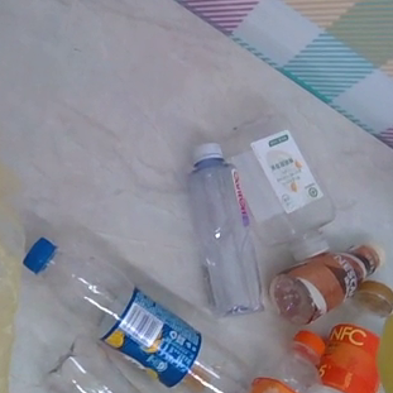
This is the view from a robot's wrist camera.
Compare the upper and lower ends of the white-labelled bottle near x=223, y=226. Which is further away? upper
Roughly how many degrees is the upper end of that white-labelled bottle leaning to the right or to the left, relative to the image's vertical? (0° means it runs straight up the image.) left by 10 degrees
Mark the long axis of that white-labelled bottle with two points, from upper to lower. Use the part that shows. x=209, y=143 and x=239, y=314
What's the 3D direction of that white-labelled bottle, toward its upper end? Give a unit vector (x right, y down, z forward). [-0.16, -0.97, 0.20]
